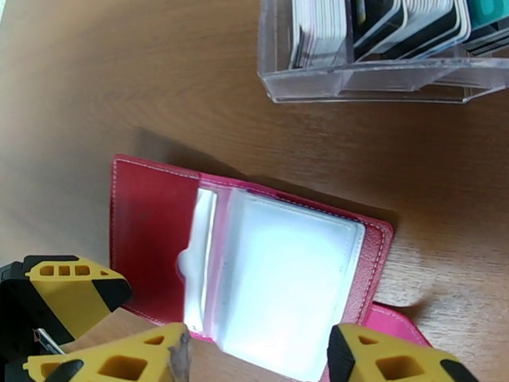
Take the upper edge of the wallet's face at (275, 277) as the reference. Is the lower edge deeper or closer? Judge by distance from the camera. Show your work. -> Normal (right, down, forward): [-0.42, 0.14, -0.90]
Result: Deeper
